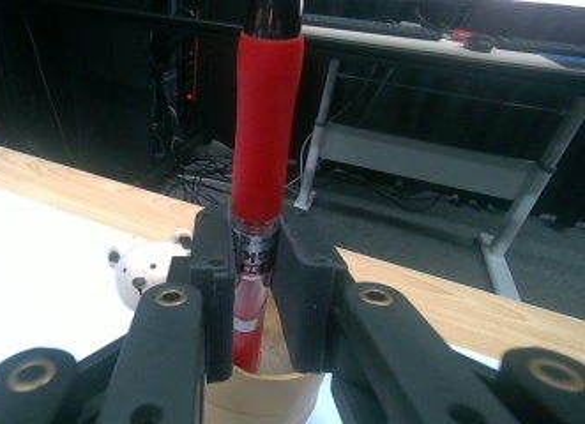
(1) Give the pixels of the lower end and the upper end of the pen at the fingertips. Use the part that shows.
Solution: (x=245, y=371) and (x=272, y=0)
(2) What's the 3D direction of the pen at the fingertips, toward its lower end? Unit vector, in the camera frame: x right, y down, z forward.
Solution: x=-0.10, y=0.89, z=0.45
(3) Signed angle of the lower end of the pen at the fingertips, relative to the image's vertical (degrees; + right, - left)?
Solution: -4
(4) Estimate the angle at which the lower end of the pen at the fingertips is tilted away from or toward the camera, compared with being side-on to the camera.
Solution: Away from the camera by 30 degrees.
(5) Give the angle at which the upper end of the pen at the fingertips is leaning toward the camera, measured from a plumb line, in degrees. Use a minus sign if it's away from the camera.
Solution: -3
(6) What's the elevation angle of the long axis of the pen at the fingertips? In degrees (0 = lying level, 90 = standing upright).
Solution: 83 degrees.
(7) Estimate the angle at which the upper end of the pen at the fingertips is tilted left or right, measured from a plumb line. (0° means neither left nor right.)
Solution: Left by 6 degrees.
